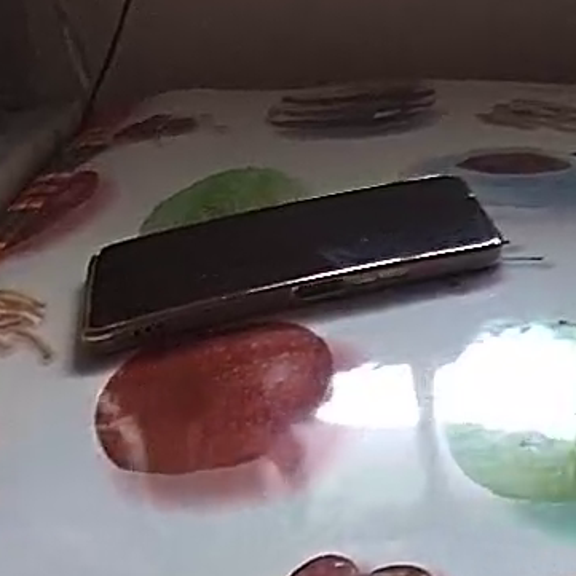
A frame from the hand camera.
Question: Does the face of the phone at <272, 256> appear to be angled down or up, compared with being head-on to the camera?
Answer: Up.

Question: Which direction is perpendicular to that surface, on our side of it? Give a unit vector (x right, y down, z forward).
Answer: x=-0.15, y=-0.85, z=-0.51

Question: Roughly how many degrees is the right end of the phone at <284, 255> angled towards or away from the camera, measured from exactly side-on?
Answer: 3 deg away from the camera.

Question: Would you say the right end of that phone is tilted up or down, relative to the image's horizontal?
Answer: Up.

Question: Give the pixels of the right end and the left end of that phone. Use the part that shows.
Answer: <500, 214> and <73, 311>

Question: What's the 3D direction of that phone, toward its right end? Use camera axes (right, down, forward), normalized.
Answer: x=0.98, y=-0.20, z=0.05

